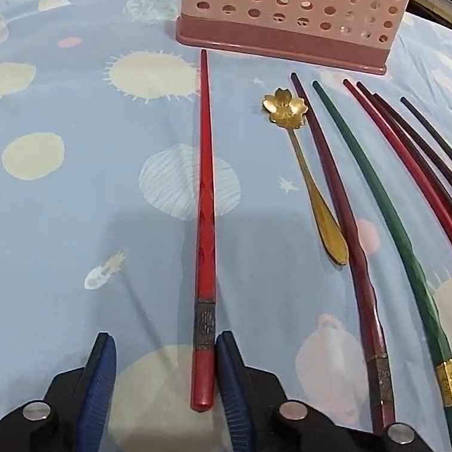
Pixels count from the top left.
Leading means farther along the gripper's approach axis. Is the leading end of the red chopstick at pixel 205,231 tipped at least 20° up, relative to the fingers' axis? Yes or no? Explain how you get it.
Ends: upper 203,50; lower 201,411
Axis, lower to upper (right, down, forward): x=-0.03, y=-0.80, z=0.60
Fingers: x=-0.18, y=-0.21, z=0.96
Result: yes
